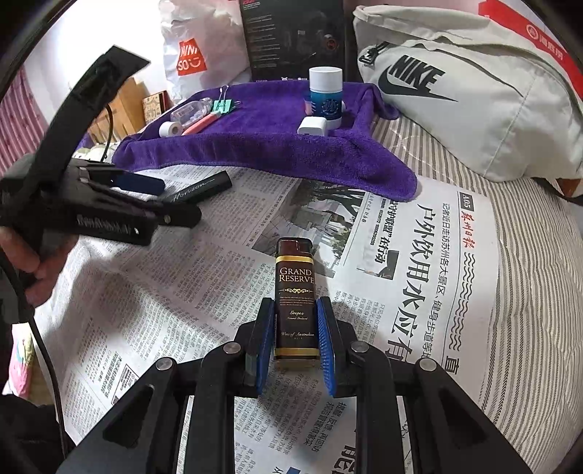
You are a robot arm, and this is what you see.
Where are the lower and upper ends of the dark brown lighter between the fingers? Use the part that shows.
(296, 368) and (294, 237)

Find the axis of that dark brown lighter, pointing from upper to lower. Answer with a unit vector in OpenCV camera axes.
(0.00, 0.82, -0.58)

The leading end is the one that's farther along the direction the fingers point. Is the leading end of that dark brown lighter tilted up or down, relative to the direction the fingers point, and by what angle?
43° up

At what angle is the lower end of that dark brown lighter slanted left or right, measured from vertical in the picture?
1° right

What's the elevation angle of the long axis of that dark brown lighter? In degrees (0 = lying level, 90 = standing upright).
2°

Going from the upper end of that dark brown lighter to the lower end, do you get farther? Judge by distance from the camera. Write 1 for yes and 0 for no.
0

